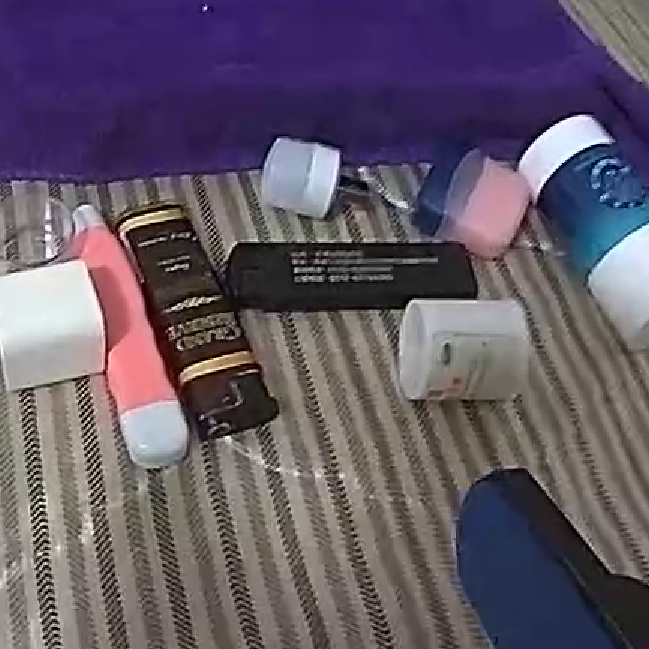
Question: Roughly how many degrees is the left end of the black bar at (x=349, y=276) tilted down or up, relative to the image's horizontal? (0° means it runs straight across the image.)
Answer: down by 2 degrees

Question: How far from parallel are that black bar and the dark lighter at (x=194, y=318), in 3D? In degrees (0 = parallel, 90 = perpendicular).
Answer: 78 degrees

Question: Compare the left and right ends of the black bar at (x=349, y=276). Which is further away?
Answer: right

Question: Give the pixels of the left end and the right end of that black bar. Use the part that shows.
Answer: (x=219, y=280) and (x=478, y=271)

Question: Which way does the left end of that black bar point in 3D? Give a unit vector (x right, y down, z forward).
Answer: x=-0.96, y=0.04, z=-0.27

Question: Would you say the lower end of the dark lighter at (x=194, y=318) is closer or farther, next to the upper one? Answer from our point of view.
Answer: closer

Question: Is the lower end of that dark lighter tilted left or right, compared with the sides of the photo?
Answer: right

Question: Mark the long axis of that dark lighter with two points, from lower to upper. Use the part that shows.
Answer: (x=239, y=436) and (x=149, y=200)

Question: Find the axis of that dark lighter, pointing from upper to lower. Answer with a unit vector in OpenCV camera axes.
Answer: x=0.38, y=0.80, z=-0.46

